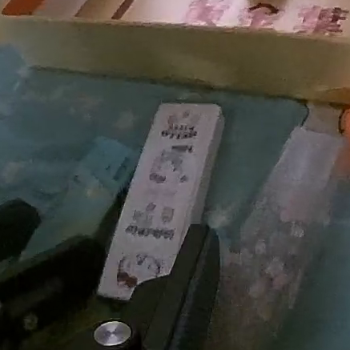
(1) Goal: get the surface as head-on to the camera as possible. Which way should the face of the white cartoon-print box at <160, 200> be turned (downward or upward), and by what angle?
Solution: turn it down by 32 degrees
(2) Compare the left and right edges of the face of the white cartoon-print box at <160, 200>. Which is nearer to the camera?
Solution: right
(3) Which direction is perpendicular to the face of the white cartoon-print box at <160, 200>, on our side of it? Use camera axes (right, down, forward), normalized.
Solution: [-0.29, -0.54, -0.79]
